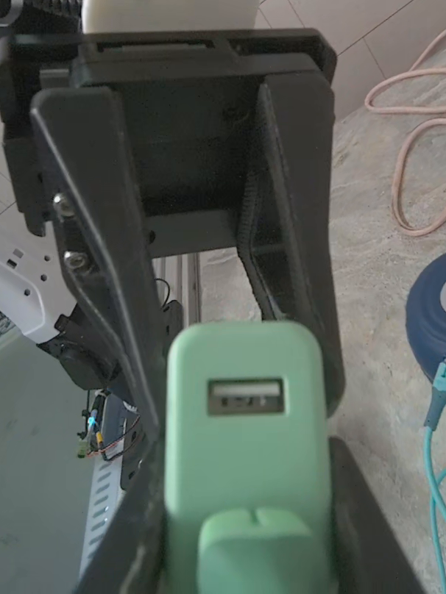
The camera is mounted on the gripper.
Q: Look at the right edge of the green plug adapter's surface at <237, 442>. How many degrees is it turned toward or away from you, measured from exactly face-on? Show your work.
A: Normal (right, down, forward): [0.02, -0.15, -0.99]
Result: Away by 3°.
